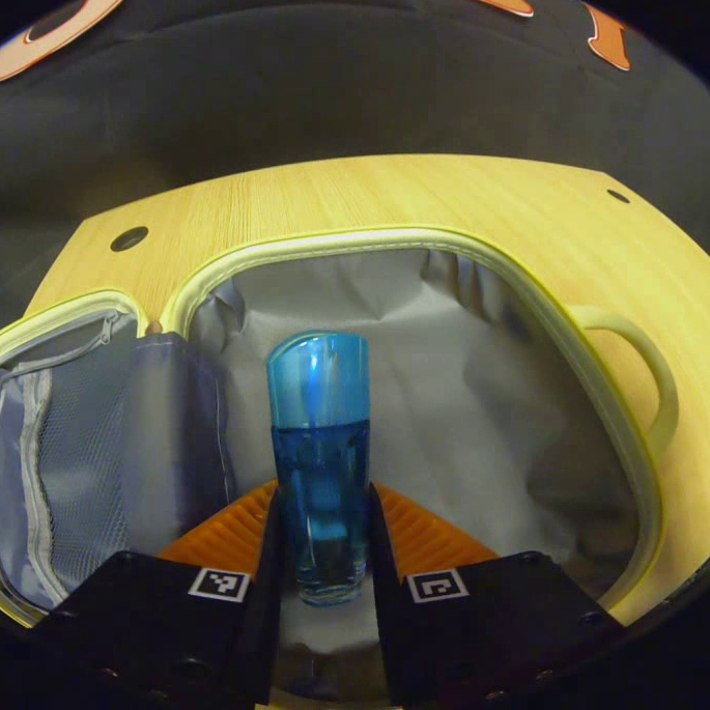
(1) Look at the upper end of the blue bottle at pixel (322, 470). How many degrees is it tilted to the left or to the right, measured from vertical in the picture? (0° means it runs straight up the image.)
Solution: Left by 6°.
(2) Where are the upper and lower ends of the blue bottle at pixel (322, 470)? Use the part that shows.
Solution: (309, 332) and (339, 604)
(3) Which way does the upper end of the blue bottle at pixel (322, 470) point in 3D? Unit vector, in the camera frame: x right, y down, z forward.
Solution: [-0.09, -0.99, 0.06]
